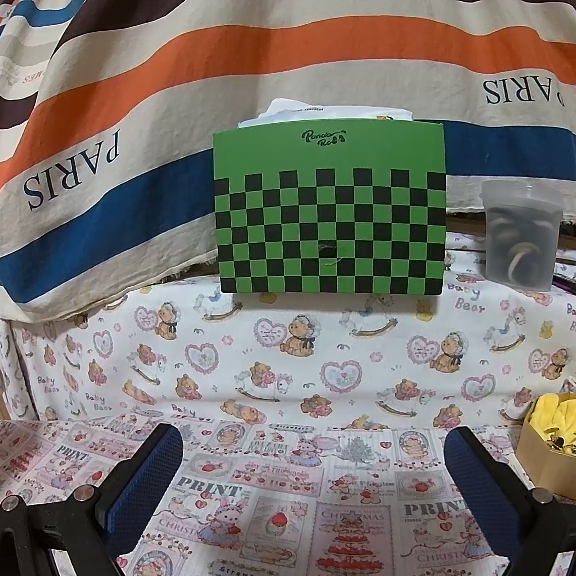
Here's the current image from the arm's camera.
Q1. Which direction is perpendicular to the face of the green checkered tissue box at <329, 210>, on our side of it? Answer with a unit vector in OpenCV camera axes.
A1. [-0.20, 0.23, -0.95]

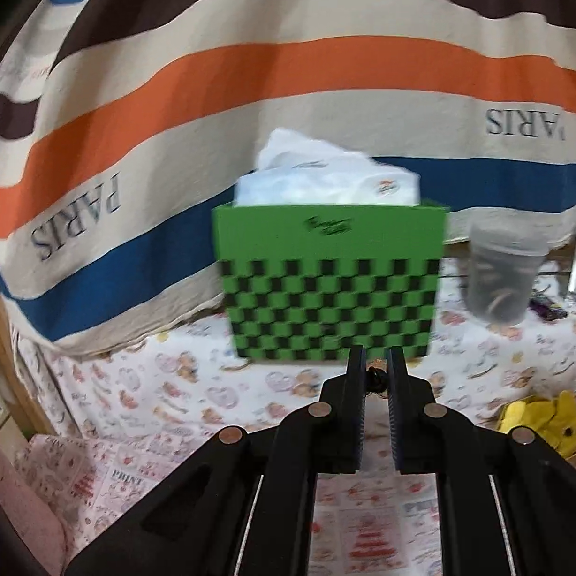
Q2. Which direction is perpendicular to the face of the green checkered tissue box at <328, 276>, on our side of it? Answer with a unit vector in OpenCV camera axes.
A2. [-0.15, 0.40, -0.90]

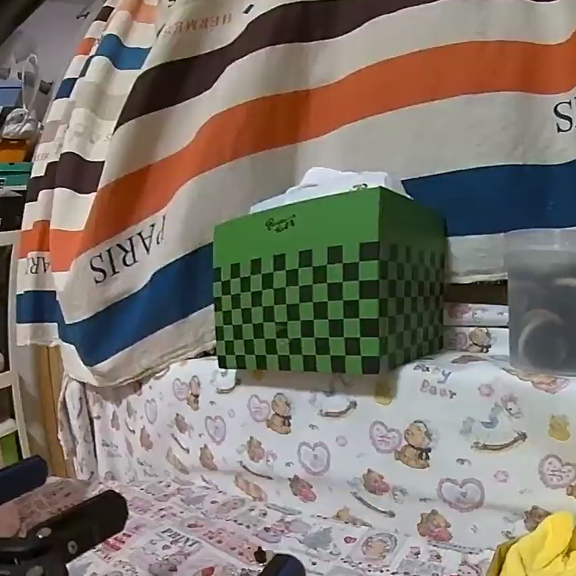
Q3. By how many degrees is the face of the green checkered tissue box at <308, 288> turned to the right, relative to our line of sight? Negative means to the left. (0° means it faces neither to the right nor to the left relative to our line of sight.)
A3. -38

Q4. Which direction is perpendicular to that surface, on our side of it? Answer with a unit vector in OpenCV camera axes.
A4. [-0.65, 0.03, -0.76]

